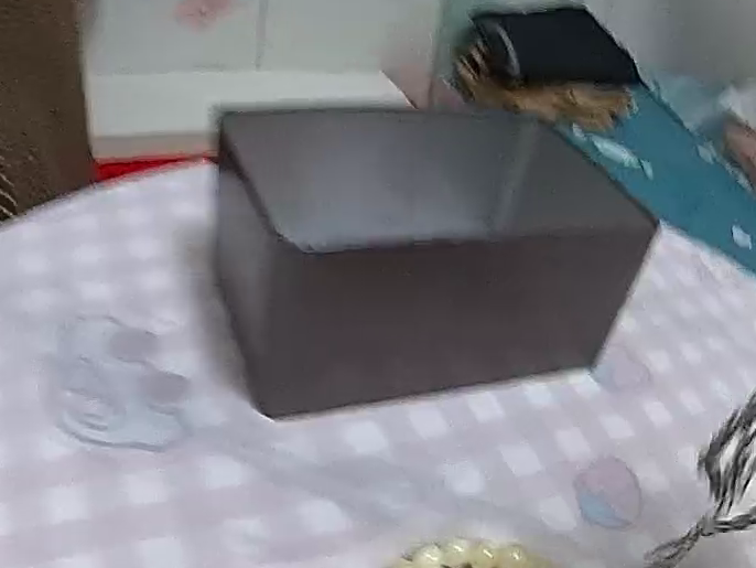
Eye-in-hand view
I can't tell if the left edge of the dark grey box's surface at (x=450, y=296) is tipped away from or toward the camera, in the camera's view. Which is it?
toward the camera
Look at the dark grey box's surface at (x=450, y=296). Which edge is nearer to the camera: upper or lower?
the upper edge
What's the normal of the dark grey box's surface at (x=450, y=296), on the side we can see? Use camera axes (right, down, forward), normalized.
x=0.39, y=0.60, z=-0.70
